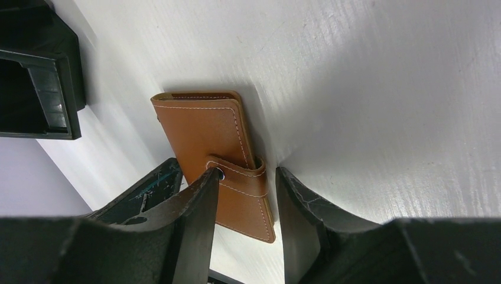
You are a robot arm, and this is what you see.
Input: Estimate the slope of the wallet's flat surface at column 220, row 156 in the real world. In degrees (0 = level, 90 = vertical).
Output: 2°.
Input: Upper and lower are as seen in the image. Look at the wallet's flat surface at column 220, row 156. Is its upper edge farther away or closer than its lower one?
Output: Closer.
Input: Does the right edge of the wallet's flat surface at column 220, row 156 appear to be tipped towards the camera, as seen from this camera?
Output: Yes.
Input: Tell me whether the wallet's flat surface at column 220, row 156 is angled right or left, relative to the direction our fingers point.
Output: Left.
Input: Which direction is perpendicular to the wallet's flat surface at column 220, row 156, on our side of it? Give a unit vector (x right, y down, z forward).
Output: x=-0.55, y=0.50, z=-0.67
